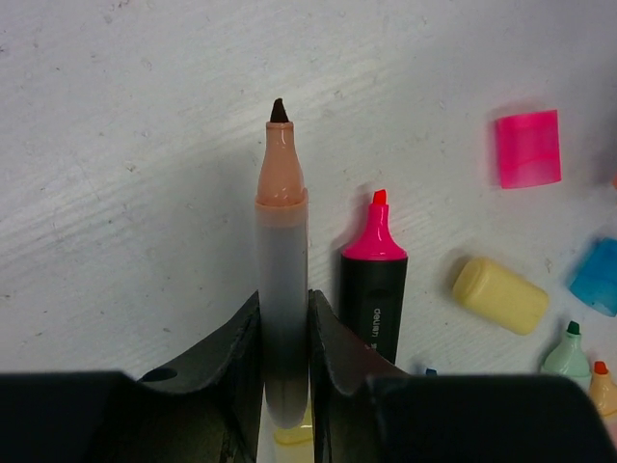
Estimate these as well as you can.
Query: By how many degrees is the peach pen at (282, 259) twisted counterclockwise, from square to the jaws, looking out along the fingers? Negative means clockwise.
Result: 0
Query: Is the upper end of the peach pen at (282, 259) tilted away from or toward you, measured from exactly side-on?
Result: toward
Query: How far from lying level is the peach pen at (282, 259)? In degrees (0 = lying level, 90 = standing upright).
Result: 10°
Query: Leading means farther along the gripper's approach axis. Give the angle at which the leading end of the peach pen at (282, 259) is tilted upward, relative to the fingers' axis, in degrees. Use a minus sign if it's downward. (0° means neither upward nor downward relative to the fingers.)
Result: 61
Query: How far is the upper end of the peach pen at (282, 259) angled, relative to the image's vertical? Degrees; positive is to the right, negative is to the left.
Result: -1
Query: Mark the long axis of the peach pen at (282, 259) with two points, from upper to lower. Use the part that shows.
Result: (278, 98) and (286, 428)
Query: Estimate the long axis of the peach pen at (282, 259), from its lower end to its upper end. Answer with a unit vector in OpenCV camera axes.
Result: [0.00, -0.95, -0.33]
